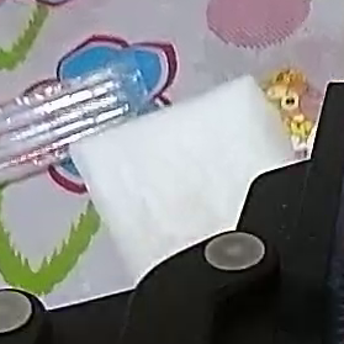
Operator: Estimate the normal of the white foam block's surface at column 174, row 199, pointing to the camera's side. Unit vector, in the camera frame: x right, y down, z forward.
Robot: [-0.06, -0.17, -0.98]
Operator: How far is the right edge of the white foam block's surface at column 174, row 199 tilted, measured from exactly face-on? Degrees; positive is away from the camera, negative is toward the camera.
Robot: -4
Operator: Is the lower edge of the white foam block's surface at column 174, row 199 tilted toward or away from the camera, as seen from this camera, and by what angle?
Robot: 8 degrees toward
